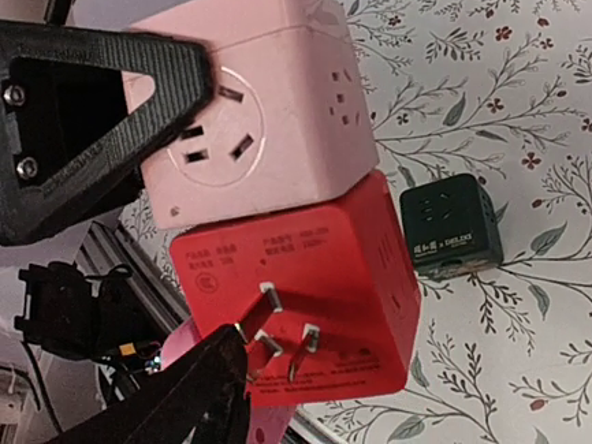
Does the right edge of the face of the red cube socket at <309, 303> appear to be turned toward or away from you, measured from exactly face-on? Toward
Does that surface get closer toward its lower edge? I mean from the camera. No
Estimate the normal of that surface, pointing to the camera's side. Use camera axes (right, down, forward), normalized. (-0.31, 0.30, -0.90)
